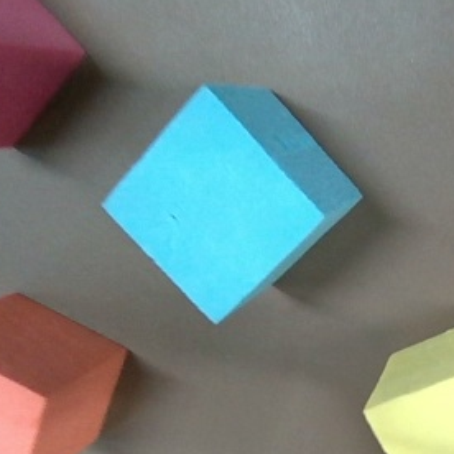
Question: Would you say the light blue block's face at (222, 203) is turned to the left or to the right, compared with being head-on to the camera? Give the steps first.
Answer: Normal (right, down, forward): [-0.43, 0.18, -0.89]
Result: to the left

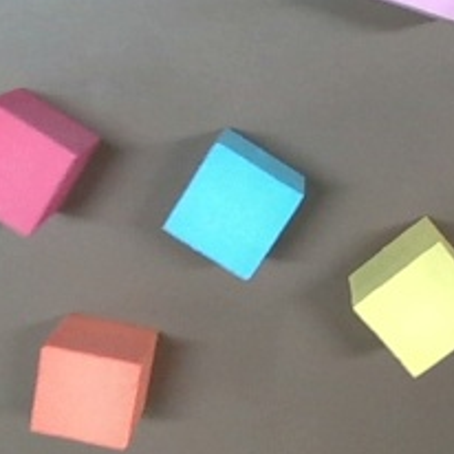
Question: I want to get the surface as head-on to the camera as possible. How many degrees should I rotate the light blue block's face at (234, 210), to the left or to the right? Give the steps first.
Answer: Normal (right, down, forward): [-0.10, 0.25, -0.96]
Result: turn it to the right by 6 degrees

